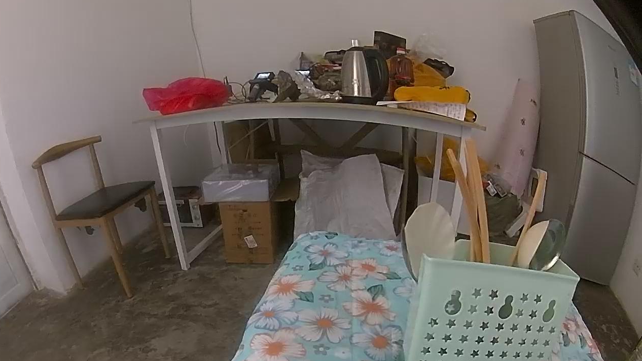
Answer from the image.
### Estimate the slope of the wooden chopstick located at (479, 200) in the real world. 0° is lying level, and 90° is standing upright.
71°

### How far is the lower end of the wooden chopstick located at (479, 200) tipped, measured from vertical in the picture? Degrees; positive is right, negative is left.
9

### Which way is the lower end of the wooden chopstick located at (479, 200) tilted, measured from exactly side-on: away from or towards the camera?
Away

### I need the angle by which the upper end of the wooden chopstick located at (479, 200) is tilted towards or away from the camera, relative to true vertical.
9° towards

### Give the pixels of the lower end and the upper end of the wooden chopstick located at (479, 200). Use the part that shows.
(486, 262) and (466, 138)

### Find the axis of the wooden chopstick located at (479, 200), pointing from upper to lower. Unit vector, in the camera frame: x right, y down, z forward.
[0.36, 0.91, 0.20]

